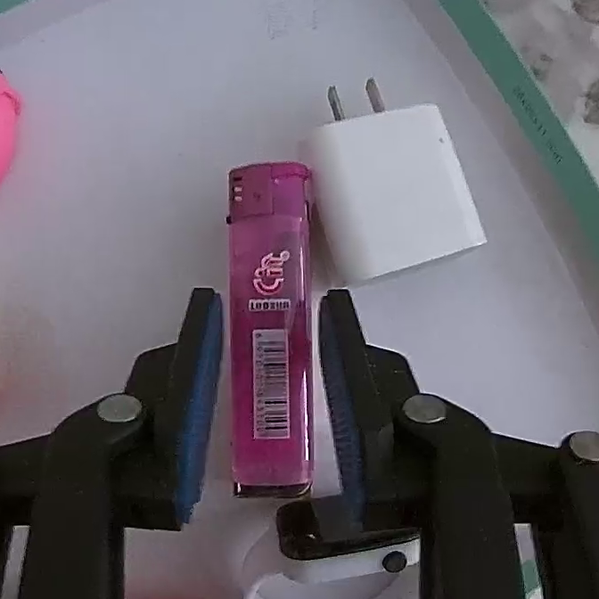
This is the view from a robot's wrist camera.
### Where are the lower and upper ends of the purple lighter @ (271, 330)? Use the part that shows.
(270, 496) and (272, 162)

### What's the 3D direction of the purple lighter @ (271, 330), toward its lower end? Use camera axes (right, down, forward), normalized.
[0.01, 1.00, -0.06]

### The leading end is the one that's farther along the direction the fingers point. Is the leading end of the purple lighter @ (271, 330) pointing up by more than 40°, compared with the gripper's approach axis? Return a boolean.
true

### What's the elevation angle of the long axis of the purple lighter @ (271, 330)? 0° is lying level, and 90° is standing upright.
2°

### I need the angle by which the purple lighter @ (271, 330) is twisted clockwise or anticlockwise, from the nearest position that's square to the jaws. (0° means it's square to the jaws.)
0°

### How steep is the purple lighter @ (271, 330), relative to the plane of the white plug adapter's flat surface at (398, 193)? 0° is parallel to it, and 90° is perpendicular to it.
2°

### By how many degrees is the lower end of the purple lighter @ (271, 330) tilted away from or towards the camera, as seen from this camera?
0°

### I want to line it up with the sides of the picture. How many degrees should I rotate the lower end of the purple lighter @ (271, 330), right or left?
0°

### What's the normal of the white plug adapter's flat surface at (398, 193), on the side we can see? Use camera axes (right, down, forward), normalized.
[0.10, -0.09, -0.99]

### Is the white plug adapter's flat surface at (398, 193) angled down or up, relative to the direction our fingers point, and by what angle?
34° up

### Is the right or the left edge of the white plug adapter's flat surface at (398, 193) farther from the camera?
right

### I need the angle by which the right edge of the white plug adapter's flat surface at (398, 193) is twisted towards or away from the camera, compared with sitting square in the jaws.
2° away

